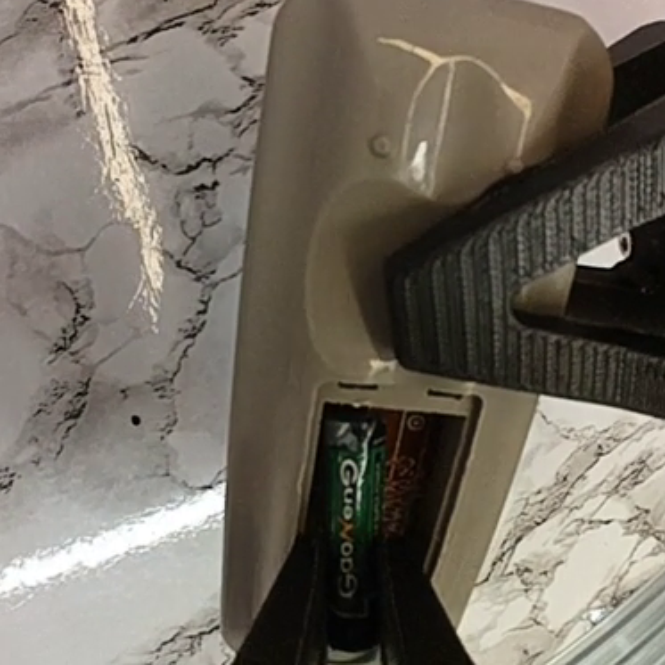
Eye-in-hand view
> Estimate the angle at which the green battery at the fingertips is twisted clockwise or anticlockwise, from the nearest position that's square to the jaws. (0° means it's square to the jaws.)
2° clockwise
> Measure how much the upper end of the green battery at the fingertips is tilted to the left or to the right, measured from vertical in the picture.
1° to the right
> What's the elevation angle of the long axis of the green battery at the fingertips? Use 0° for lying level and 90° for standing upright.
7°
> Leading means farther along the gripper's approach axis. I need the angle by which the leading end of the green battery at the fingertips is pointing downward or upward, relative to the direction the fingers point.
57° upward
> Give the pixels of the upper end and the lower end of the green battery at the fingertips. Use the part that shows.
(355, 409) and (350, 660)
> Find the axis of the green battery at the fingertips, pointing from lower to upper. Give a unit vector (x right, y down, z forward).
(0.02, -1.00, 0.01)
